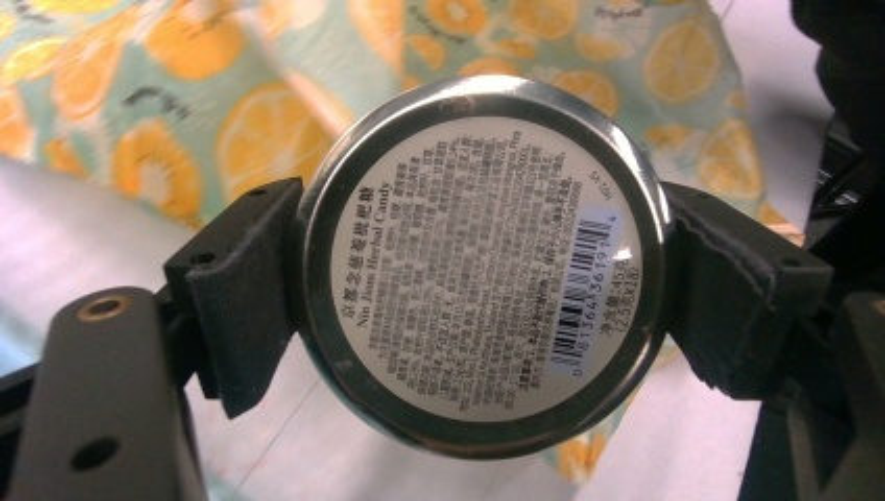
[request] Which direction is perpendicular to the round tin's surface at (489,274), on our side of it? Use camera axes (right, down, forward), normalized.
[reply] (0.02, 0.10, -0.99)
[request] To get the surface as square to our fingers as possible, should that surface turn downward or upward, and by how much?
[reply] turn it 12 degrees down
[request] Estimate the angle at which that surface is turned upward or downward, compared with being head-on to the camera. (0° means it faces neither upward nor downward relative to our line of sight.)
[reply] 9 degrees down
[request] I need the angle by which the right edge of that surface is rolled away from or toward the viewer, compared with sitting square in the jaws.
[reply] 1 degree away
